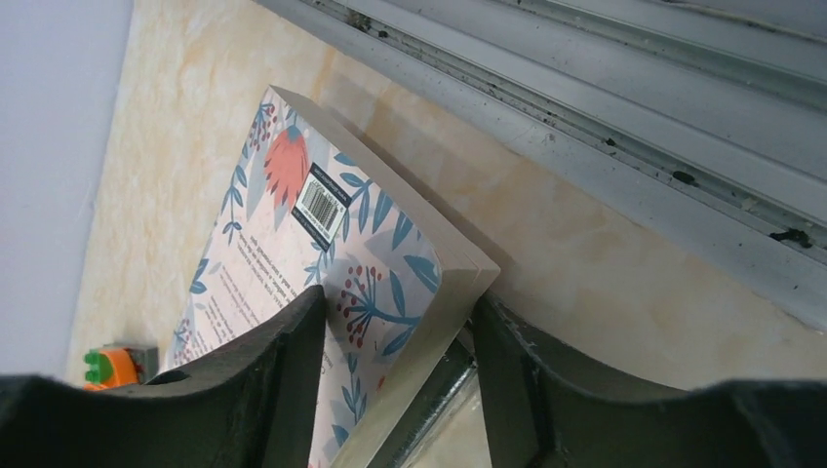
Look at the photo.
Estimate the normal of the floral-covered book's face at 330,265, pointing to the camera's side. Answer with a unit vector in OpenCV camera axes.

(-0.60, -0.10, -0.79)

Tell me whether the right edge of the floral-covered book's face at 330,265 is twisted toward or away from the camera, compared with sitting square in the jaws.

Toward the camera.

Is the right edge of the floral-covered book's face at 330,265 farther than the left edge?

No.

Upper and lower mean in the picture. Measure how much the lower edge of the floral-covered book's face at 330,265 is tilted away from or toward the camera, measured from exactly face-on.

Toward the camera by 4 deg.

